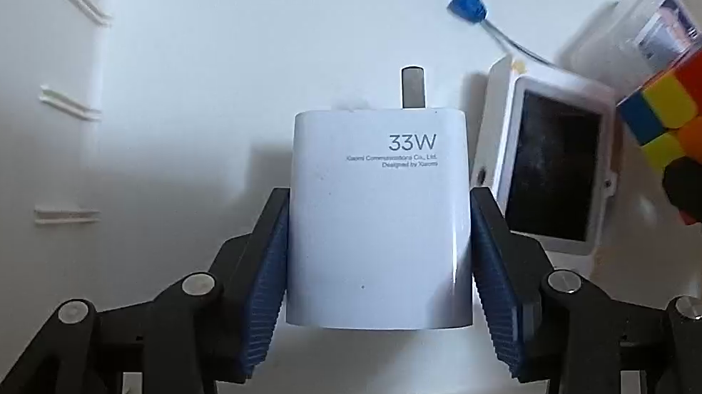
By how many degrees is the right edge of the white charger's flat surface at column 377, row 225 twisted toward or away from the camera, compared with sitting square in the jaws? Toward by 2°.
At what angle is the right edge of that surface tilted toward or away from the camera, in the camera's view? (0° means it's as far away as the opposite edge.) Toward by 2°.
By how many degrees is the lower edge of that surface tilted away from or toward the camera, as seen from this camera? 0°.
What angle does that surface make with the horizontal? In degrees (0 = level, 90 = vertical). 13°.
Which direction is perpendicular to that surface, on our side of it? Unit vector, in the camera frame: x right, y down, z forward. (-0.09, -0.06, -0.99)
